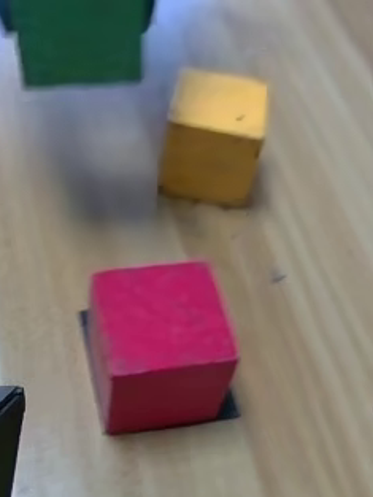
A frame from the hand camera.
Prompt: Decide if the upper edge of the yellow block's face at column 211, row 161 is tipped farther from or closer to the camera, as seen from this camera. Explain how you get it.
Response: Normal (right, down, forward): (-0.08, 0.71, -0.71)
Result: closer

